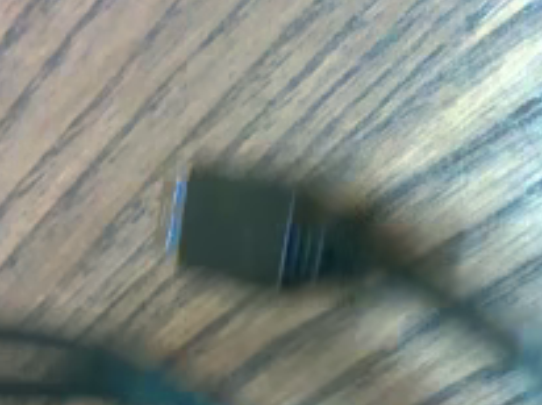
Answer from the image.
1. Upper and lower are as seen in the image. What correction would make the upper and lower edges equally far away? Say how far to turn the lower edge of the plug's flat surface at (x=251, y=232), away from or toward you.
turn it away from me by 2°
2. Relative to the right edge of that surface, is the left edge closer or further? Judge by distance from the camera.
further
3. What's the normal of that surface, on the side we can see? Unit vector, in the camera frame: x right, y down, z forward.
(-0.58, -0.06, -0.81)
